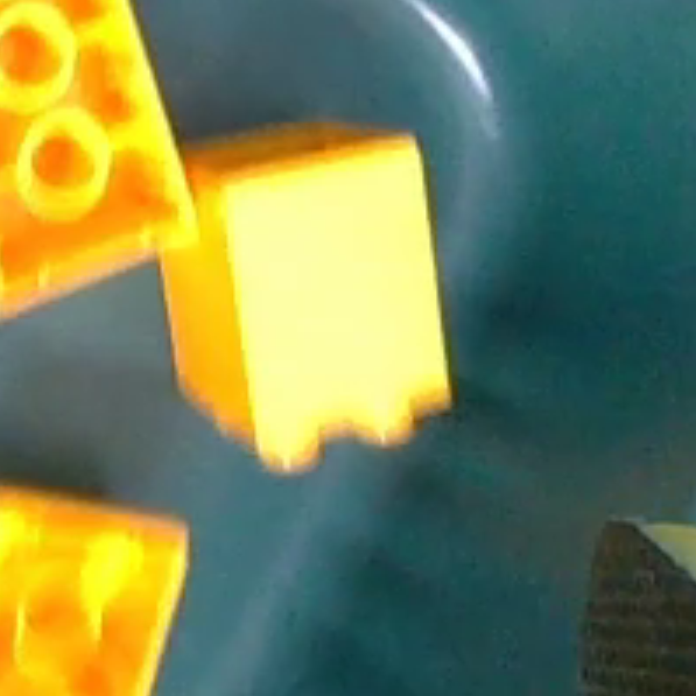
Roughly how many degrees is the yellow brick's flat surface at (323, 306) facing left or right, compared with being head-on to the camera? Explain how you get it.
Normal (right, down, forward): x=0.45, y=0.23, z=-0.86
Result: 27 degrees right
